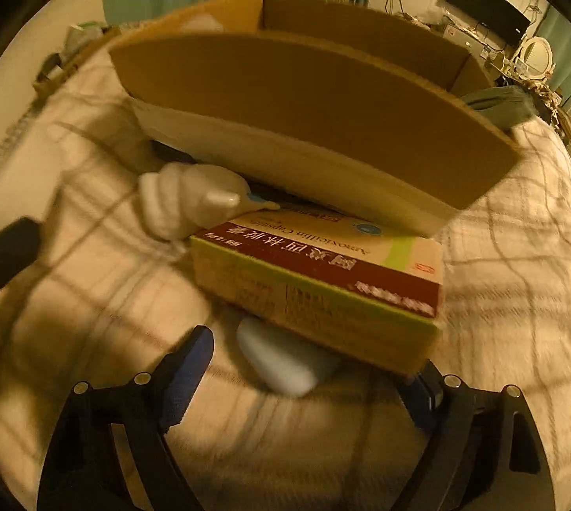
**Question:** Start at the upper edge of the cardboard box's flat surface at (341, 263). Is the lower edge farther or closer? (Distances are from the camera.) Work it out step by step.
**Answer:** Normal (right, down, forward): (0.04, -0.86, -0.51)
Result: Closer.

